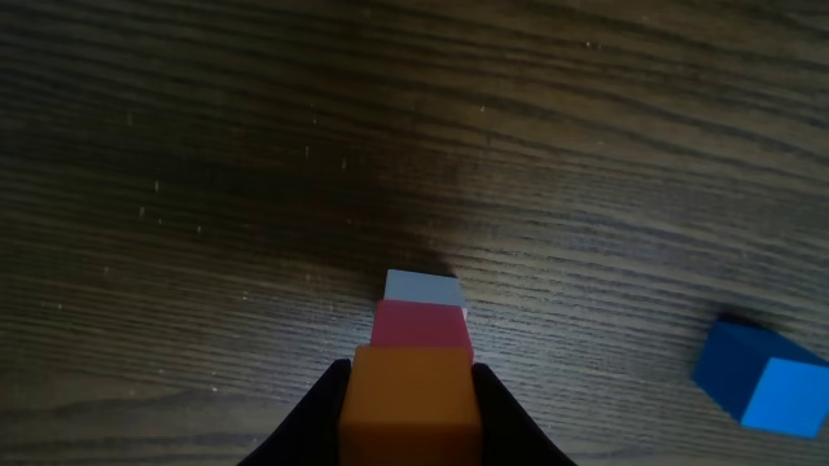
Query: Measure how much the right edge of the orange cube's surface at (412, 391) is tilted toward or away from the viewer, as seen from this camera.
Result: Away from the viewer by 5 deg.
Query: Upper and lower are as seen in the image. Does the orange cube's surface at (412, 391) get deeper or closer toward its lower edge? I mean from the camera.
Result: Closer.
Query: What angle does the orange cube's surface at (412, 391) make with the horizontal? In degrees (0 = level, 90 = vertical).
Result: 82 deg.
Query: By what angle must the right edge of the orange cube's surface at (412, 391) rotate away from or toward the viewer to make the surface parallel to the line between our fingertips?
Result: Turn it toward the viewer by 4 deg.
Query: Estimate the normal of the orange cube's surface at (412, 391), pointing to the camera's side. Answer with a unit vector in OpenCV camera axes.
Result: [0.06, -0.93, -0.37]
